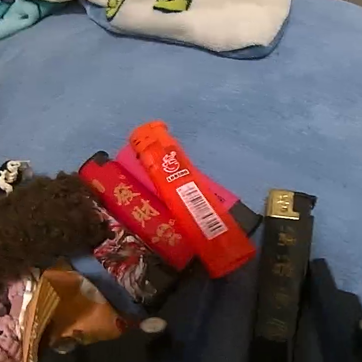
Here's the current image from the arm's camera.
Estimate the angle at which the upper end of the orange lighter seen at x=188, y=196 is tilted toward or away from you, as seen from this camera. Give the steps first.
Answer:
Ends: upper x=141, y=124; lower x=239, y=267
Axis, lower to upper (right, down, forward): (-0.50, -0.73, 0.46)
Result: away from me by 26°
